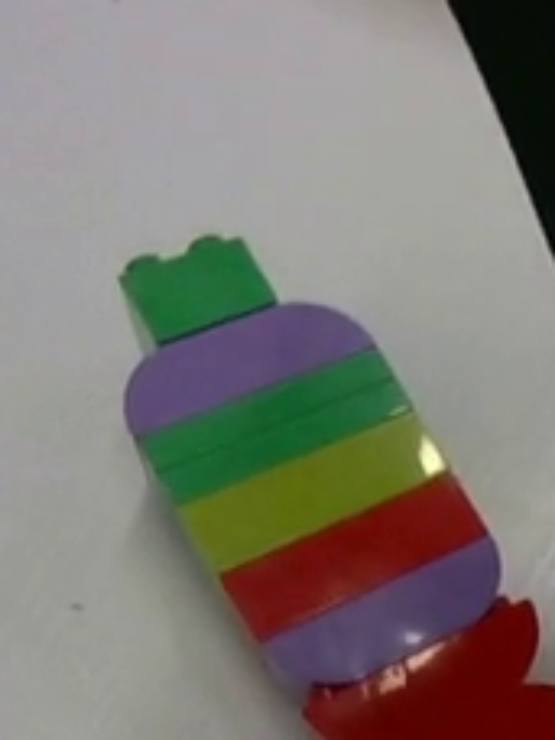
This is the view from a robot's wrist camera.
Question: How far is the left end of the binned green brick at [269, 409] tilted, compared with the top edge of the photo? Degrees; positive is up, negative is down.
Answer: -22

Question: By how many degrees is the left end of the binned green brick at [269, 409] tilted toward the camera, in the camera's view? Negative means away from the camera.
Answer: 8

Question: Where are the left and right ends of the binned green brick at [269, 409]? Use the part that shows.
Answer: [145, 459] and [387, 361]

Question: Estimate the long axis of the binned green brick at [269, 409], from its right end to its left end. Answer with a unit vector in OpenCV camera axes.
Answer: [-0.90, 0.41, -0.16]

